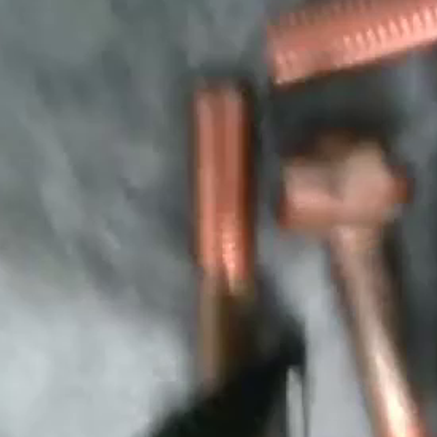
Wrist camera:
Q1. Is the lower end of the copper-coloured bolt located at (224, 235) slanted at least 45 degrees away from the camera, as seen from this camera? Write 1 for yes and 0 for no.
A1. 0

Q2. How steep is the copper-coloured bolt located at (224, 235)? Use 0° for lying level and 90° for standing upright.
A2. 2 degrees

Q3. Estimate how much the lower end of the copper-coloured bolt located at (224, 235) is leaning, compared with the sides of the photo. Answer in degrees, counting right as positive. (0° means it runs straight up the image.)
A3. 1

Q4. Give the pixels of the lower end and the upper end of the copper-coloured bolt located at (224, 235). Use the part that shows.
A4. (227, 383) and (220, 84)

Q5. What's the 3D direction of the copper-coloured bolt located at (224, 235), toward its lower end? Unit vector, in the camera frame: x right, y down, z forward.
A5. x=0.02, y=0.92, z=0.40

